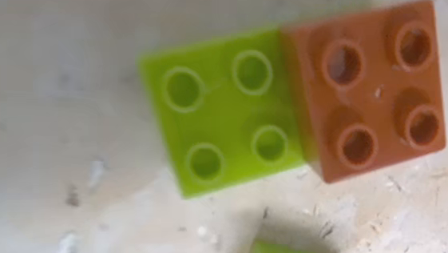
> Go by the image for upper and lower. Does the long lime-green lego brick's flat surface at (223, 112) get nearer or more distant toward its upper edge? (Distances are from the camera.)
nearer
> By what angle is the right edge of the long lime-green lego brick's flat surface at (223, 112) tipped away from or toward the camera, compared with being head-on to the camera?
away by 4°
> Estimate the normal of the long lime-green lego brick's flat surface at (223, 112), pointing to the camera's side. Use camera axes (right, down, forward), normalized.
(0.08, 0.18, -0.98)
